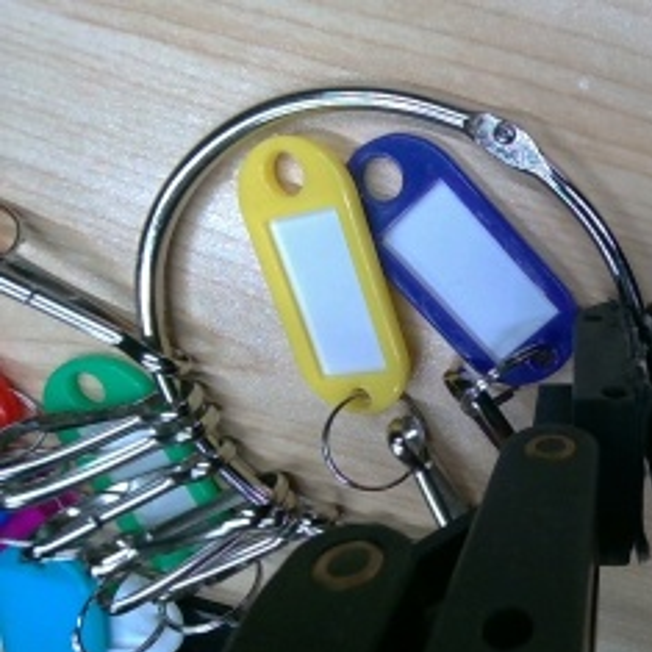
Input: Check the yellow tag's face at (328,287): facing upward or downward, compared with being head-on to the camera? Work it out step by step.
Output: Normal (right, down, forward): [-0.38, 0.33, -0.86]
Result: down
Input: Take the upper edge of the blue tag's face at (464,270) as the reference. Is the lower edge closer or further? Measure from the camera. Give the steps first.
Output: Normal (right, down, forward): [-0.39, 0.35, -0.85]
Result: further
